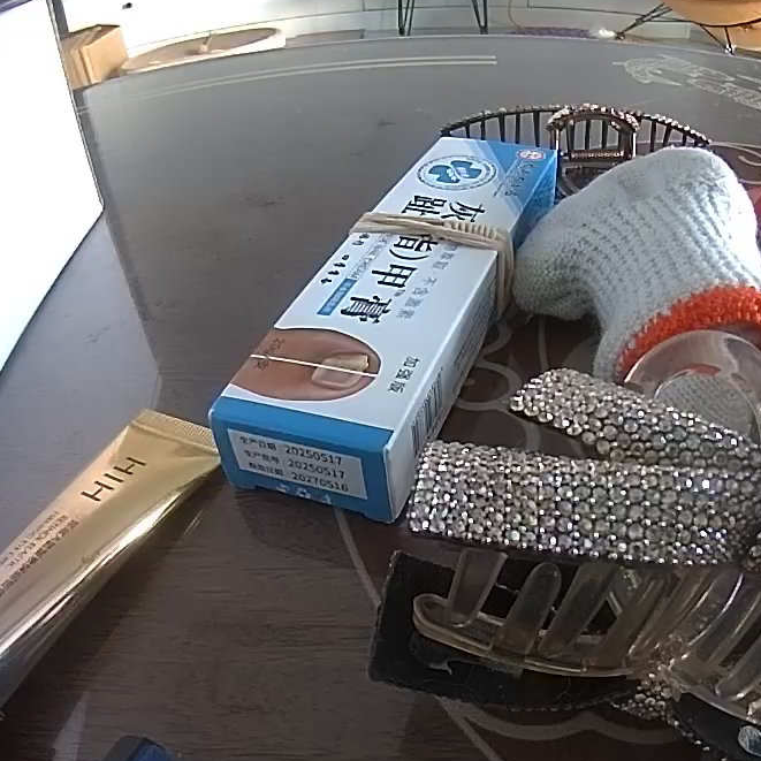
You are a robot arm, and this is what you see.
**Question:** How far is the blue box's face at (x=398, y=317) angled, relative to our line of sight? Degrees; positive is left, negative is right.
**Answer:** 5

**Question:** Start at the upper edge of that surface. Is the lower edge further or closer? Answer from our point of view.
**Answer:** Closer

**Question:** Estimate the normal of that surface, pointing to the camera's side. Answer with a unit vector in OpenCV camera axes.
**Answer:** (-0.08, -0.73, -0.68)

